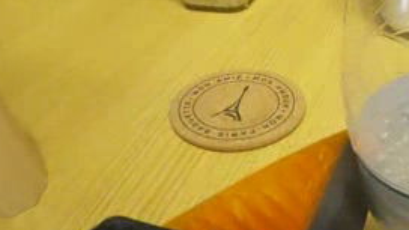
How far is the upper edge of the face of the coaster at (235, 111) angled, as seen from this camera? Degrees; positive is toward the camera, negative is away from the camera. -51
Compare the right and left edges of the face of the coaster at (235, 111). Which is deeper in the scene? the left edge
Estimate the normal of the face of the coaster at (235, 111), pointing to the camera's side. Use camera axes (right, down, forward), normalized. [-0.19, -0.76, -0.62]
